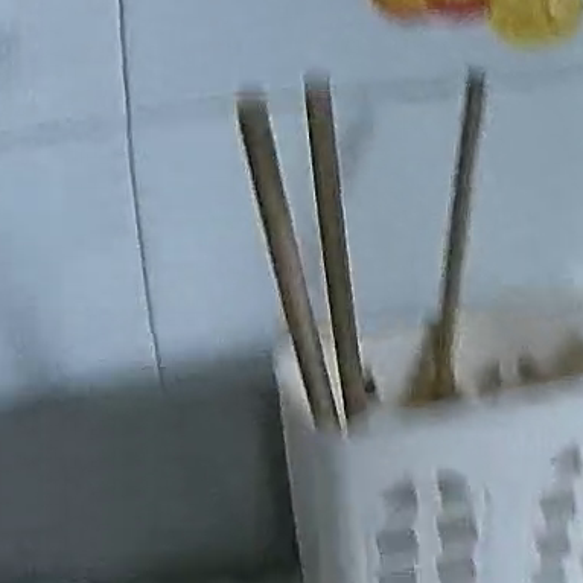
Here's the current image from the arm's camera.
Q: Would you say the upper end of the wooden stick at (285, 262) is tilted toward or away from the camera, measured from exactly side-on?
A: toward
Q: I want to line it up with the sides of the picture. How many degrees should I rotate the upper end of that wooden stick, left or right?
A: turn it right by 13 degrees
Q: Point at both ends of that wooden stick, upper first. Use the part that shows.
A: (248, 93) and (328, 430)
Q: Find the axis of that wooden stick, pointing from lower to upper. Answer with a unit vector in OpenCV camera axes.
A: (-0.21, -0.84, -0.49)
